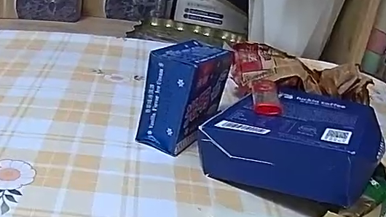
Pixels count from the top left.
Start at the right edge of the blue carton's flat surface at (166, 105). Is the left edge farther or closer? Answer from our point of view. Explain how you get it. Normal (right, down, forward): [-0.42, 0.25, -0.87]
Result: Farther.
